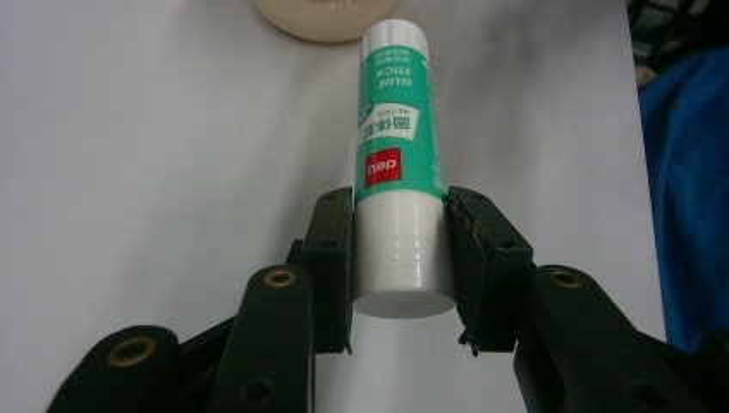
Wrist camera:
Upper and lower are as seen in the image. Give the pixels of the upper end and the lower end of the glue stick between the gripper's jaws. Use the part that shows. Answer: column 396, row 19 and column 399, row 317
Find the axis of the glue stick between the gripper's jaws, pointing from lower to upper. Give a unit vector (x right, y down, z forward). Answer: (0.03, -0.89, 0.45)
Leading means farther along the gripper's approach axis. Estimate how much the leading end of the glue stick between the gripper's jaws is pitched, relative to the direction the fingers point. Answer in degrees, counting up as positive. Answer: 46
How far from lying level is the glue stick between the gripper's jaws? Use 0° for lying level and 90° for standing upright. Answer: 2°
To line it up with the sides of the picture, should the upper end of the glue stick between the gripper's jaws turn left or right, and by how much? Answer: turn it right by 1°
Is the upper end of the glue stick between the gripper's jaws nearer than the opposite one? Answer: no
